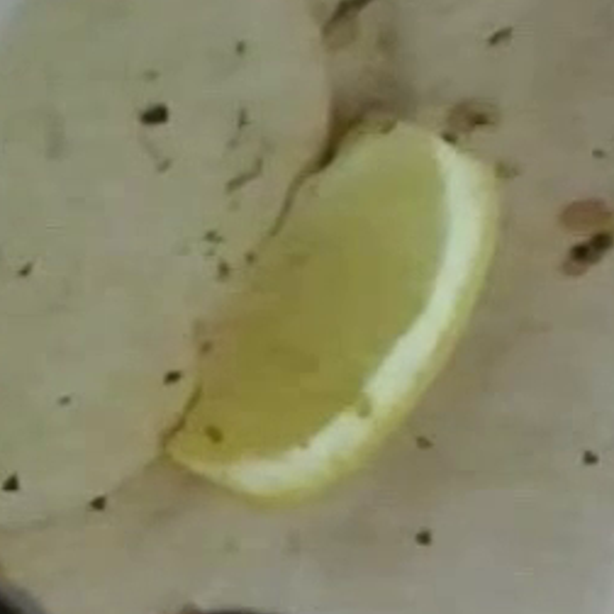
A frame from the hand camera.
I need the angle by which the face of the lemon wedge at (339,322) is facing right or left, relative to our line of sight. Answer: left by 10 degrees
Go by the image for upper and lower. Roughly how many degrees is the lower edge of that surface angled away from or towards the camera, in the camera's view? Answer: towards by 7 degrees
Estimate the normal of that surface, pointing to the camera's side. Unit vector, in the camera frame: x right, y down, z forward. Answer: [-0.19, -0.13, -0.97]
